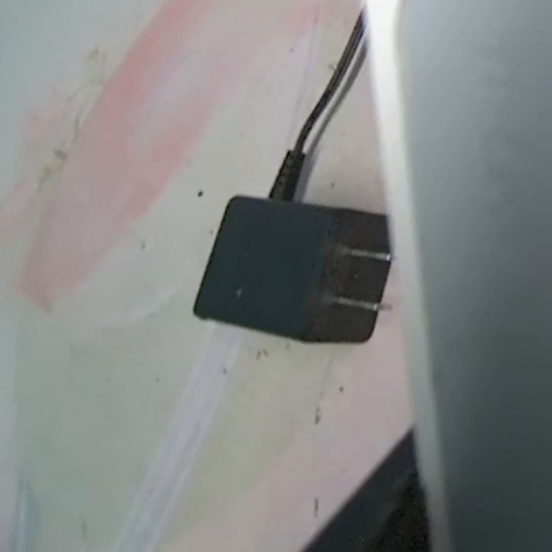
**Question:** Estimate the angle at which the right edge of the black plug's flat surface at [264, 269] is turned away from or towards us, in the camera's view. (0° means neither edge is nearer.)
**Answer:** towards us by 53 degrees

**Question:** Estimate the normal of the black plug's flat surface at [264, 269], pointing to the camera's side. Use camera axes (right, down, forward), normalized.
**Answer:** x=-0.78, y=-0.16, z=-0.60

